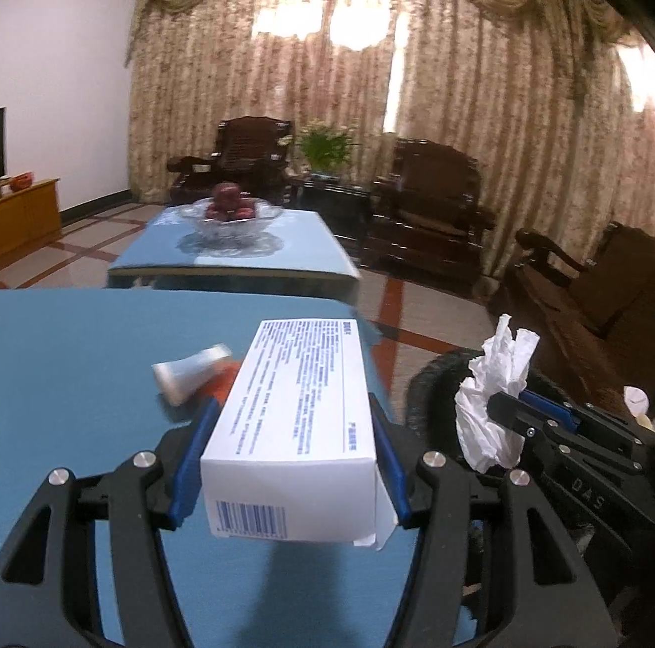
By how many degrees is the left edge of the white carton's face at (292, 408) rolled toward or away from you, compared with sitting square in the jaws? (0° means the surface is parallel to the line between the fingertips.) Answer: 7 deg away
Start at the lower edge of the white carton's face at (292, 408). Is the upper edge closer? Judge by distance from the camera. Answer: No
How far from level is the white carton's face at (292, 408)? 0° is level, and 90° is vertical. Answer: 14 deg
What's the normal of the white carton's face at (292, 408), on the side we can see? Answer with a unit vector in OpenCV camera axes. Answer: (-0.05, -0.89, -0.45)
